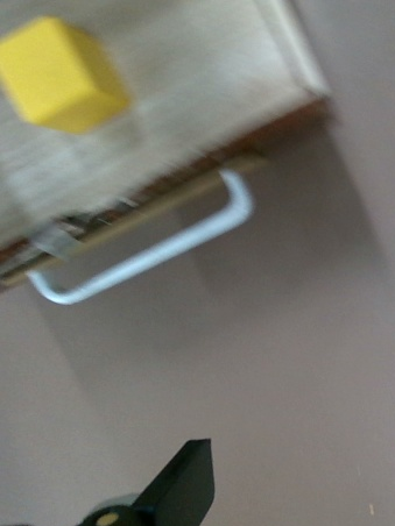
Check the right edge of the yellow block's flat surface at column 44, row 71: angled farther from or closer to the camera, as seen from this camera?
Closer to the camera

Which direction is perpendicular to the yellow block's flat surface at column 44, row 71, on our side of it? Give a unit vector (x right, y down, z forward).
[-0.38, 0.08, -0.92]

